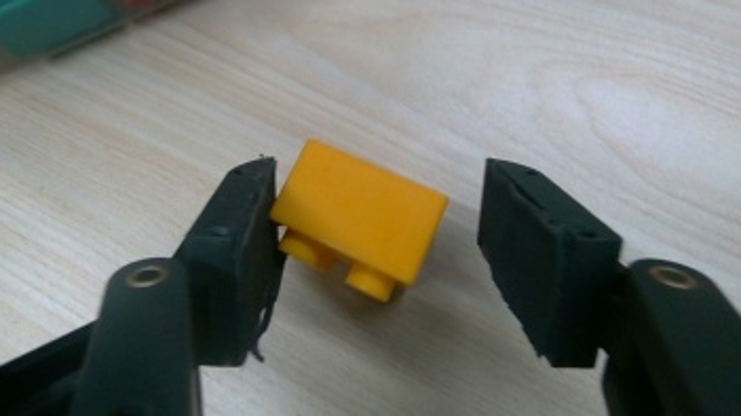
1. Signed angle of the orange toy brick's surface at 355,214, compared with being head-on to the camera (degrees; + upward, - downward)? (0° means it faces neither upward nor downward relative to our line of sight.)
13
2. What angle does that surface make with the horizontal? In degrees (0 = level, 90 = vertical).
2°
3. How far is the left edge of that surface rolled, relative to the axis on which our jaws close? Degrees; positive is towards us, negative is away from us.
-4
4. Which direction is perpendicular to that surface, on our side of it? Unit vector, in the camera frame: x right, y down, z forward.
(-0.01, -0.25, -0.97)
